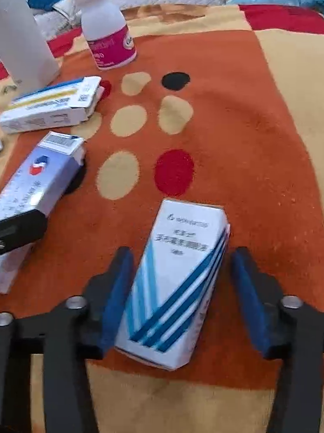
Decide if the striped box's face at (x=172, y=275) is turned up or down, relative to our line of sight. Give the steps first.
Normal (right, down, forward): (-0.27, -0.42, -0.86)
Result: Up
